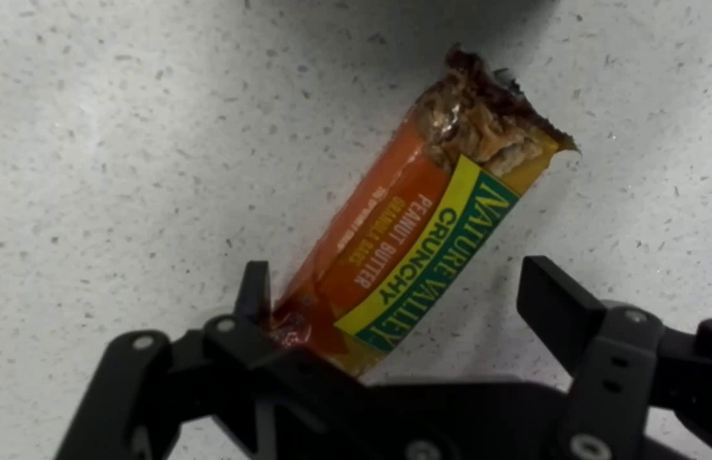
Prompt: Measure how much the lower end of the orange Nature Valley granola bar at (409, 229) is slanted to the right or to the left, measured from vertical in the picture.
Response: left by 36°

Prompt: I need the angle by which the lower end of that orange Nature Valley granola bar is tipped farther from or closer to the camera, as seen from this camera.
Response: farther by 7°

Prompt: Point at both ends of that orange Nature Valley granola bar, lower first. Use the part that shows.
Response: (310, 366) and (517, 79)

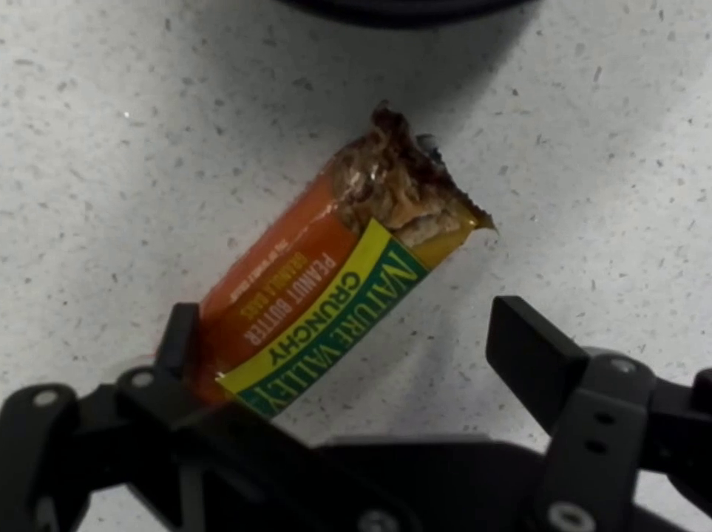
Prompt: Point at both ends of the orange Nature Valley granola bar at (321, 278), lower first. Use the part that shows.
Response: (205, 401) and (441, 149)

